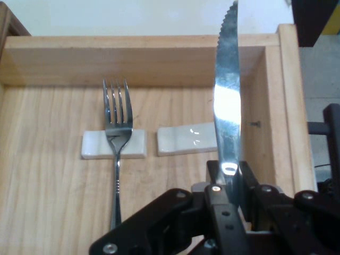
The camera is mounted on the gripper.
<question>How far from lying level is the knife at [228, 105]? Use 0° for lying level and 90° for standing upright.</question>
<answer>10 degrees</answer>
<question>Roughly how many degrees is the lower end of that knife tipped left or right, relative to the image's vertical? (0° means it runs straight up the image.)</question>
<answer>0 degrees</answer>
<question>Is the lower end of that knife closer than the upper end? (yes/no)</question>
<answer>Yes</answer>
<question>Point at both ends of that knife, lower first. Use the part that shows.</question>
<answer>[229, 203] and [227, 1]</answer>
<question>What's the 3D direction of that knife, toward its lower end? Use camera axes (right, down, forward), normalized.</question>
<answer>(-0.03, 0.98, -0.18)</answer>
